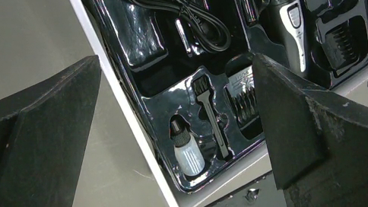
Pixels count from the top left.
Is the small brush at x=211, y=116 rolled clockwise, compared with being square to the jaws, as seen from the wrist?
no
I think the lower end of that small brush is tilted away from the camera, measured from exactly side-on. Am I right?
yes
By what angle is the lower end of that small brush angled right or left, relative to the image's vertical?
right by 20 degrees
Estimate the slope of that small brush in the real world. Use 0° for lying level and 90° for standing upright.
6 degrees
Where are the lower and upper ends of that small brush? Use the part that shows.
x=226, y=157 and x=197, y=78
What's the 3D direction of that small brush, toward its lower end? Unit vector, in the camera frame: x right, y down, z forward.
x=0.33, y=0.81, z=0.49
